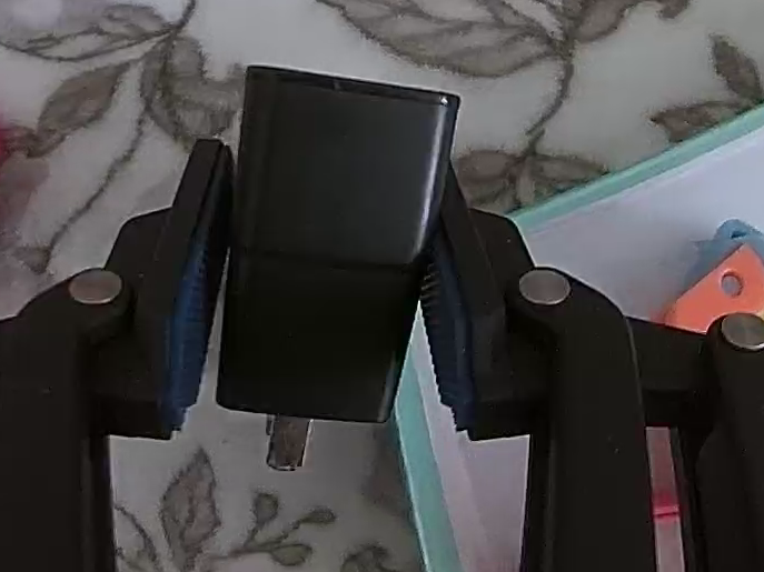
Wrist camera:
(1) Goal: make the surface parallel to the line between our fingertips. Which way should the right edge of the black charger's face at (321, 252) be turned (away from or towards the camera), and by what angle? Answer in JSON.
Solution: {"turn": "away", "degrees": 4}
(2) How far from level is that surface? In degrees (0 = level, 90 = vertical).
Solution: 26°.
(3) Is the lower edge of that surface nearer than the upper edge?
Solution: No.
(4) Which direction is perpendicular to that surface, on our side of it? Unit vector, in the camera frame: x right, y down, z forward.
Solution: [0.04, 0.40, -0.92]
